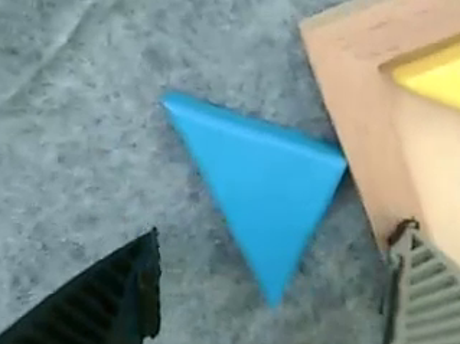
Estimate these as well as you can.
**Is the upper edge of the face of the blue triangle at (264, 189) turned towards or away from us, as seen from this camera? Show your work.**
Normal (right, down, forward): [-0.02, 0.43, -0.90]
Result: towards us

